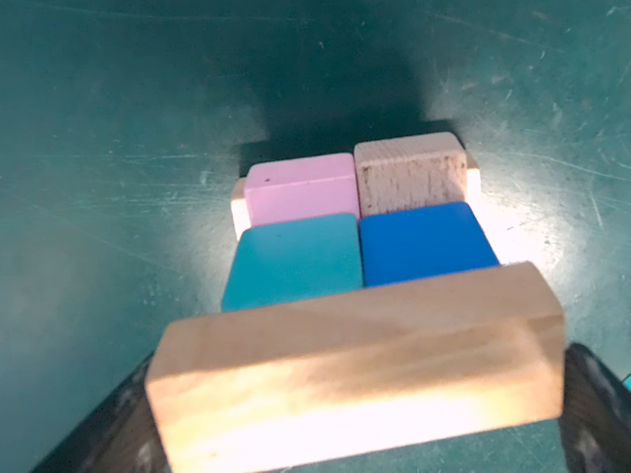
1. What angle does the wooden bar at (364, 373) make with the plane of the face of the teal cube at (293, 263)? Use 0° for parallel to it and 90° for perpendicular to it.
2 degrees.
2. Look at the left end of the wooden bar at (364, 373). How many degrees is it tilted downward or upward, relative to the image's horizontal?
12 degrees downward.
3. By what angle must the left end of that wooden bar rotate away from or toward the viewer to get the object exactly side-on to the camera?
Turn it 2 degrees toward the viewer.
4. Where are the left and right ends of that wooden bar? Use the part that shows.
(144, 418) and (567, 330)
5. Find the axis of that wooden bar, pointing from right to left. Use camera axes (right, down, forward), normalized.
(-0.98, 0.15, 0.09)
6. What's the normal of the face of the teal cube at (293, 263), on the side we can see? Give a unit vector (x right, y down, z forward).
(-0.15, -0.77, -0.62)
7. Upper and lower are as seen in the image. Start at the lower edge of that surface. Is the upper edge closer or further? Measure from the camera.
Further.
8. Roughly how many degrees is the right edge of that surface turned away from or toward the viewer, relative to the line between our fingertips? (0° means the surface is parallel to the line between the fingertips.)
5 degrees toward the viewer.
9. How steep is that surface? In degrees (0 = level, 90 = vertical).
84 degrees.
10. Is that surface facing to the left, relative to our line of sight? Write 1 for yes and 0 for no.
1
